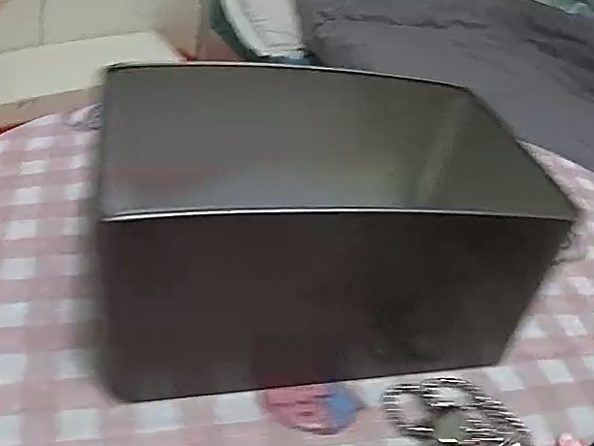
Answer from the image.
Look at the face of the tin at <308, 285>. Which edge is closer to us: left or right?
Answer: Left.
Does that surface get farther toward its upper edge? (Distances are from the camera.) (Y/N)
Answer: N
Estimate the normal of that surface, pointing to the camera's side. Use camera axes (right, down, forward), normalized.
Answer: [0.23, 0.60, -0.77]
